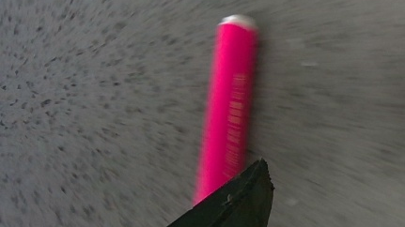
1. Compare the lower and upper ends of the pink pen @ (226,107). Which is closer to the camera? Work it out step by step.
Ends: upper (242,15); lower (210,204)
Axis, lower to upper (right, down, forward): (0.15, -0.97, 0.20)
Result: lower
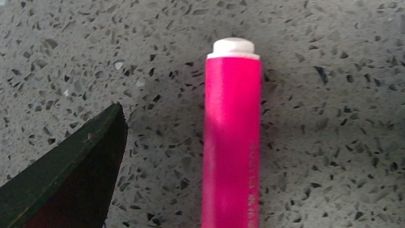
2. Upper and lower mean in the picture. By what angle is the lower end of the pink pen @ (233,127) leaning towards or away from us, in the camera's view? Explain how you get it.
Ends: lower (230,227); upper (235,38)
Axis, upper to lower (right, down, forward): (-0.03, 1.00, 0.03)
Result: away by 4°
